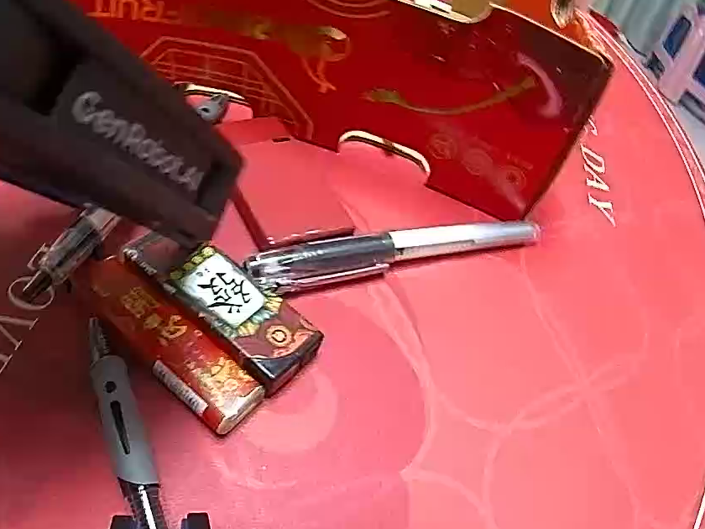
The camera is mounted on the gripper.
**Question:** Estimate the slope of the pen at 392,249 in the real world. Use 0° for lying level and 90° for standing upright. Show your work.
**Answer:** Ends: right 538,227; left 245,278
Axis, left to right (right, down, forward): (0.87, -0.18, 0.46)
Up: (0.25, -0.62, -0.75)
Result: 1 degree

